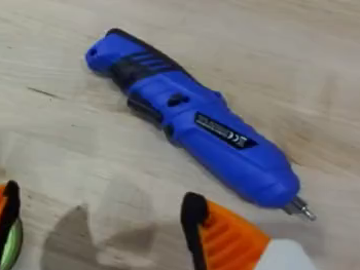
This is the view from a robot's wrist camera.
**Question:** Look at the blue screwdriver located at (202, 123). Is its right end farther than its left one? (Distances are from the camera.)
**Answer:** no

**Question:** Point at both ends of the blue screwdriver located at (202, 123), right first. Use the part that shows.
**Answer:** (314, 219) and (98, 36)

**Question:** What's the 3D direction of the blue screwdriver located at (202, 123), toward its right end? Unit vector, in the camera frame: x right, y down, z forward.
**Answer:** x=0.74, y=0.66, z=-0.15

